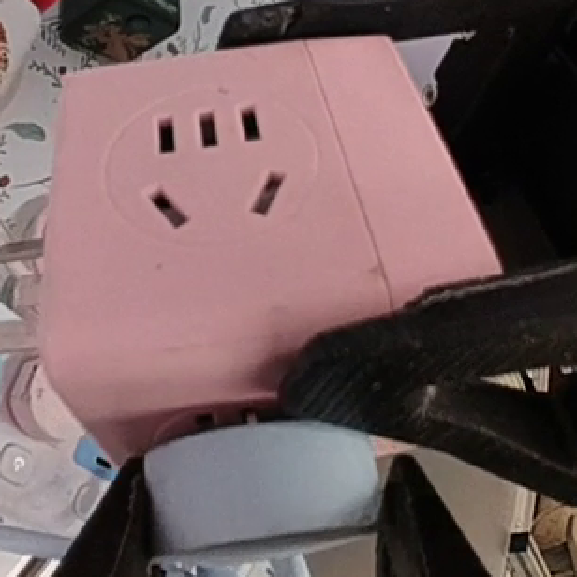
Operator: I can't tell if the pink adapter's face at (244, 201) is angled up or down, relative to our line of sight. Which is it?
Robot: up
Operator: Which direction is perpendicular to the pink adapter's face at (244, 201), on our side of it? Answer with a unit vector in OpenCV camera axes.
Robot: x=-0.01, y=-0.55, z=-0.83
